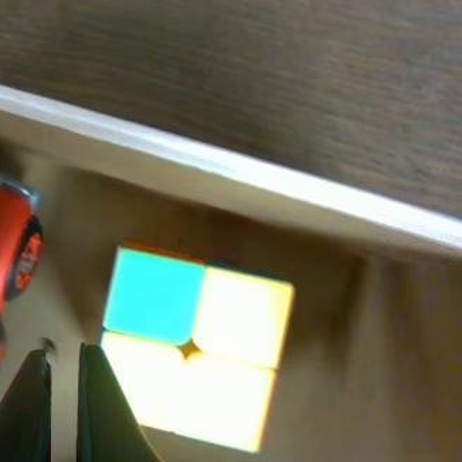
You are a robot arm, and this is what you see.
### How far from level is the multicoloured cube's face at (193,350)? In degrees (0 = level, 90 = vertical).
5 deg

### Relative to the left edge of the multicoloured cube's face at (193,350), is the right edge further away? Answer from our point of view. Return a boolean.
true

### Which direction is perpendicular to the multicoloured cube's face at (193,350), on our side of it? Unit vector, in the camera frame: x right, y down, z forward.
(0.31, 0.04, -0.95)

